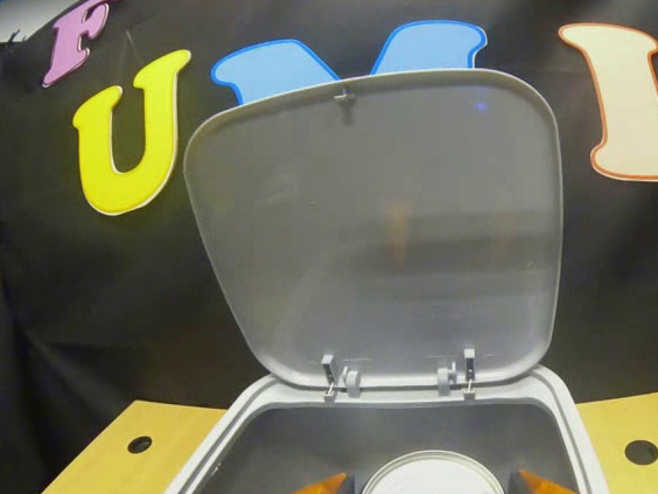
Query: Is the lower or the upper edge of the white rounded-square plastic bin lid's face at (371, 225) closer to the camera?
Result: Upper
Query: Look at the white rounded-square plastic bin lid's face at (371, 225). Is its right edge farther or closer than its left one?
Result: Closer
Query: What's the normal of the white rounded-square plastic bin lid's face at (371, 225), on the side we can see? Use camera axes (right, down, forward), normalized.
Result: (-0.26, 0.36, -0.90)
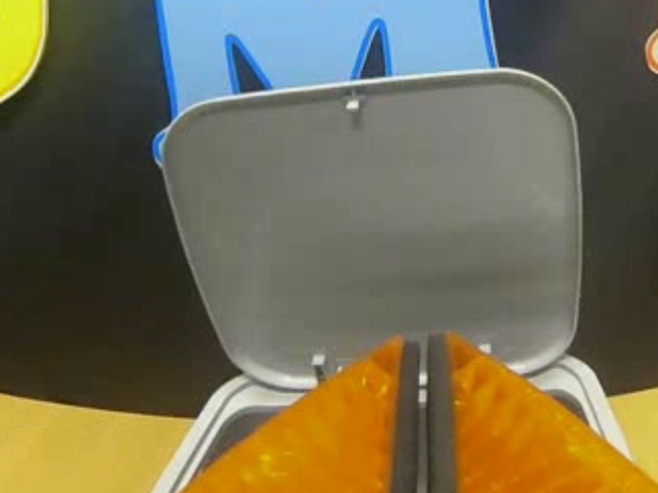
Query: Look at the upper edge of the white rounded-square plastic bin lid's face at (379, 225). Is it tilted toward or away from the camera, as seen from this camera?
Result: Toward
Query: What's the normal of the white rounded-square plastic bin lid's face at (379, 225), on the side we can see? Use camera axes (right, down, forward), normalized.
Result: (-0.10, 0.52, -0.85)
